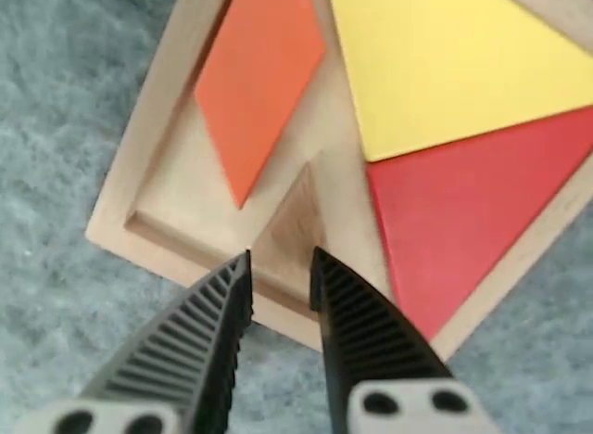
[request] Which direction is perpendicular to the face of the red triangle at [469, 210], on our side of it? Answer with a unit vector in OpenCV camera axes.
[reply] (-0.04, 0.44, -0.90)
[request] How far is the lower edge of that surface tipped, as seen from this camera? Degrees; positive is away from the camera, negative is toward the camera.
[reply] 27
